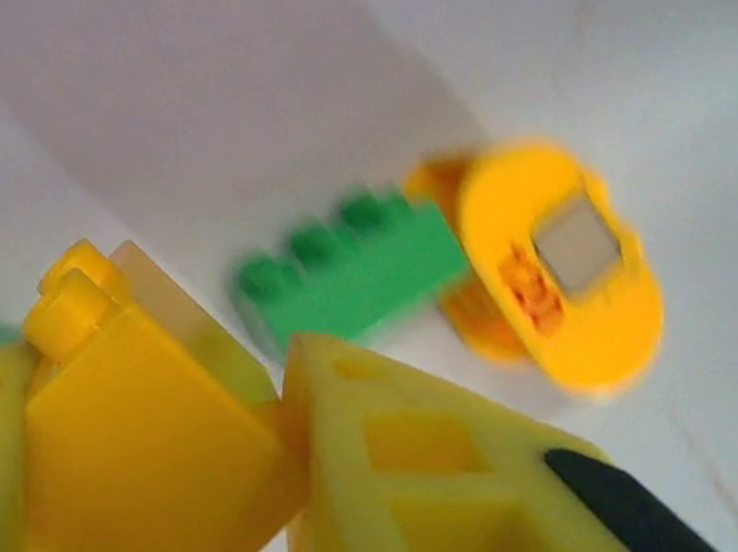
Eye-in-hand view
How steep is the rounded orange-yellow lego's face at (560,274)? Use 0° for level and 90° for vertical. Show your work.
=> Normal (right, down, forward): (0.43, 0.11, -0.90)
Up: (0.43, 0.10, -0.90)
Result: 0°.
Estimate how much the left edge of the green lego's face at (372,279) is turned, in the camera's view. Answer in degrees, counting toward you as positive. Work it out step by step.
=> Normal (right, down, forward): (0.42, 0.08, -0.90)
Result: 25
